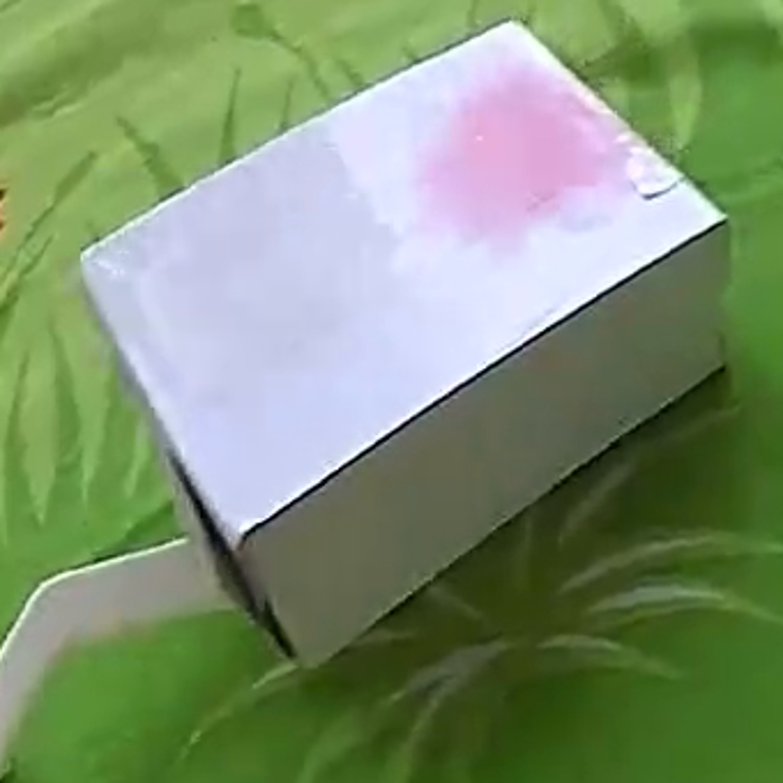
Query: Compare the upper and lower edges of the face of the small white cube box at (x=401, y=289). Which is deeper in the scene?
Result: Upper.
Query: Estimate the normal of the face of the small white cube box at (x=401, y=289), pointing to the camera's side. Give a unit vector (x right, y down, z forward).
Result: x=-0.20, y=-0.63, z=-0.75
